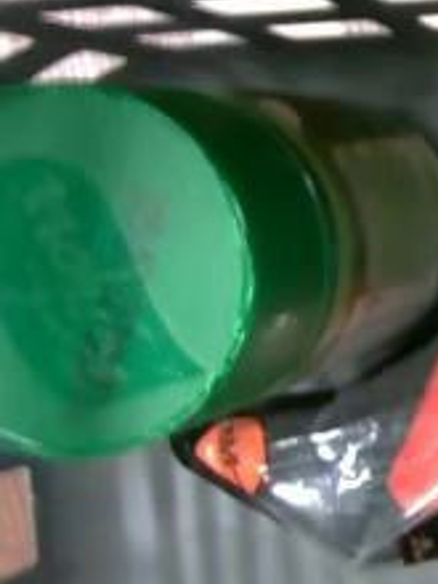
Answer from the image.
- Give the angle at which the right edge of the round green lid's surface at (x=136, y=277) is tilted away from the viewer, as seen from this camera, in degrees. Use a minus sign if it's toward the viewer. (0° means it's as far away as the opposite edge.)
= -42
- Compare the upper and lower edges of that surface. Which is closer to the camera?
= Upper
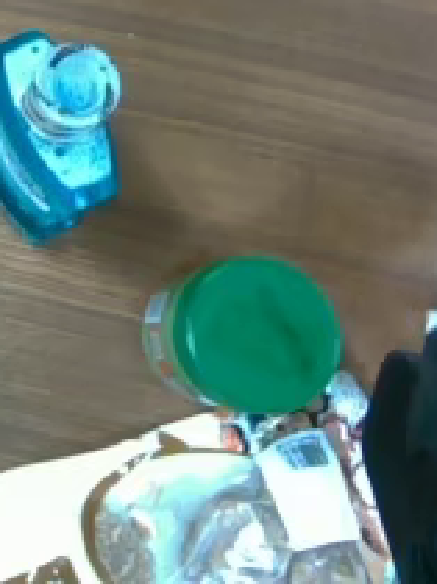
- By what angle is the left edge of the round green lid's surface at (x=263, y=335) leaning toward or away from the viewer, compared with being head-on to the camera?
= Toward by 19°
